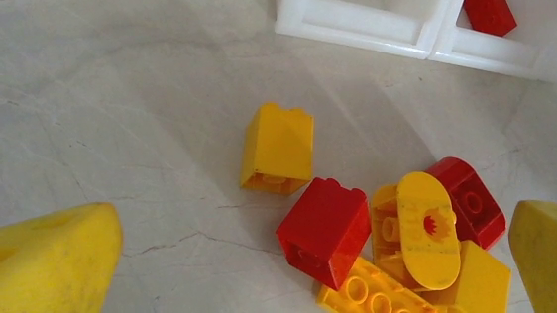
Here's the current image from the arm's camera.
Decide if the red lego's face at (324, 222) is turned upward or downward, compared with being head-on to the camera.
Up
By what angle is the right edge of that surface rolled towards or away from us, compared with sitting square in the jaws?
Towards by 5 deg
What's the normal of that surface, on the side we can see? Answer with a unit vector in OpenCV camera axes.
x=-0.15, y=-0.63, z=-0.76
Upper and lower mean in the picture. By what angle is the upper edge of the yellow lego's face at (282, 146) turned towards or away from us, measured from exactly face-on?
Away by 21 deg
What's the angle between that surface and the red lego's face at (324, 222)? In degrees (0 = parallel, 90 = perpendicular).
33 deg
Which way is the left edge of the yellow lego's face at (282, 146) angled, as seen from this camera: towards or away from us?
Towards
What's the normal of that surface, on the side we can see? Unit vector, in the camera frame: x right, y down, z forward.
x=0.30, y=-0.32, z=-0.90
